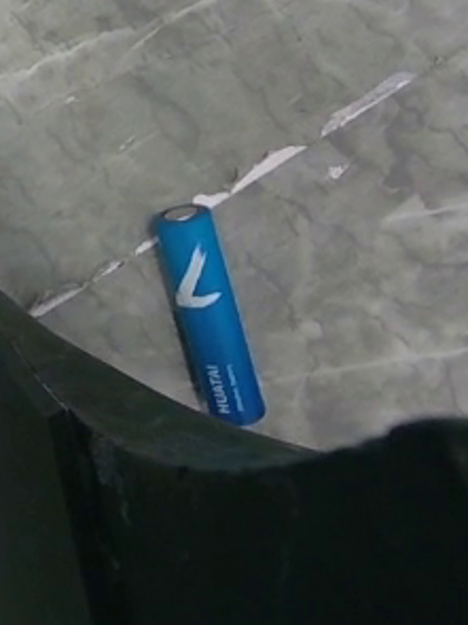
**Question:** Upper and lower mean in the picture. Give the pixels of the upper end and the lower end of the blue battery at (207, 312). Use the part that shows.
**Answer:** (175, 207) and (239, 424)

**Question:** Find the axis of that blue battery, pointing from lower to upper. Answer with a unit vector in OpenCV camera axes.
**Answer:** (-0.21, -0.89, -0.42)

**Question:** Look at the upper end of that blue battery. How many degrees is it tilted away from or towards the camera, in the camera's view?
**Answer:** Towards the camera by 25°.

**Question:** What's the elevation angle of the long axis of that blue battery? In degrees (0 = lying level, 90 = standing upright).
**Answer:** 1°.

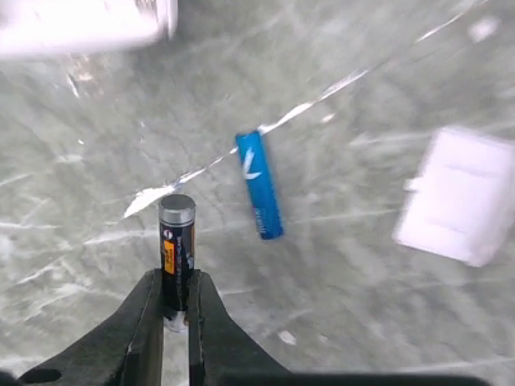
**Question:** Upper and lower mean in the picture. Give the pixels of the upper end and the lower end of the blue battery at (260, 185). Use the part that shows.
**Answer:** (248, 132) and (273, 238)

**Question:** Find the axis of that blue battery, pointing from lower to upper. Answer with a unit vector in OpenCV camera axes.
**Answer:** (-0.22, -0.93, -0.28)

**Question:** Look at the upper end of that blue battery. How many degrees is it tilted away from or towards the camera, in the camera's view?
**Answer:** Towards the camera by 16°.

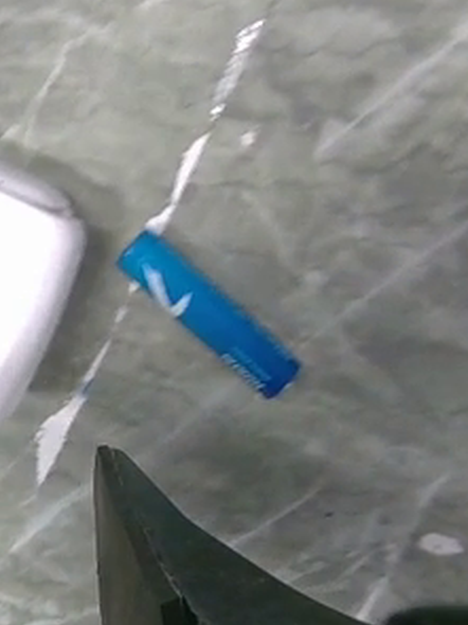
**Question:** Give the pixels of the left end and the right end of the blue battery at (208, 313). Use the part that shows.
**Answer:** (131, 244) and (287, 384)

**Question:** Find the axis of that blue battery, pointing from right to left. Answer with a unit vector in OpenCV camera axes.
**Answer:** (-0.73, -0.67, -0.16)

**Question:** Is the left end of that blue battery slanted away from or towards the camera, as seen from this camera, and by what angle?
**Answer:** Towards the camera by 8°.

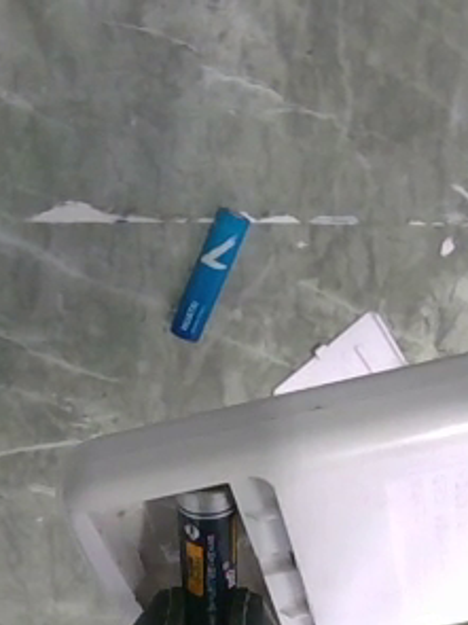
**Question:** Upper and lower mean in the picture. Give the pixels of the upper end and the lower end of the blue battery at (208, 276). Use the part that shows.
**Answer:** (236, 213) and (181, 338)

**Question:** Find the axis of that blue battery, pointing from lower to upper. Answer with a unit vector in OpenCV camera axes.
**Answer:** (0.41, -0.87, -0.26)

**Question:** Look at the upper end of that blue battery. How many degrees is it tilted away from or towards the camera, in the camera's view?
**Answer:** Towards the camera by 14°.

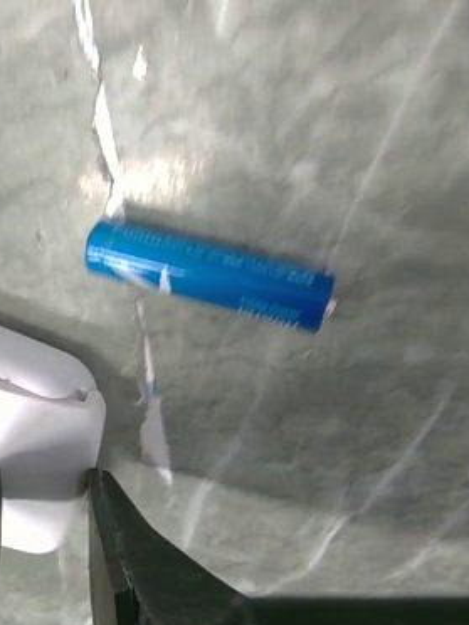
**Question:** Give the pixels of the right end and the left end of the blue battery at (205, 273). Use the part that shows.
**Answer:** (329, 307) and (87, 241)

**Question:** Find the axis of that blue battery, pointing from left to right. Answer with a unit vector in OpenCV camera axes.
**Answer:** (0.95, 0.29, -0.12)

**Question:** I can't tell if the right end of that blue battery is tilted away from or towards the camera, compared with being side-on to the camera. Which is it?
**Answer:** Towards the camera.

